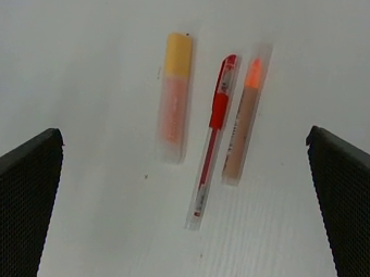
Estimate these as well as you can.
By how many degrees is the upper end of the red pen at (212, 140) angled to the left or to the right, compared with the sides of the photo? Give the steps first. Ends: upper (232, 54); lower (192, 229)
Result: To the right by 13 degrees.
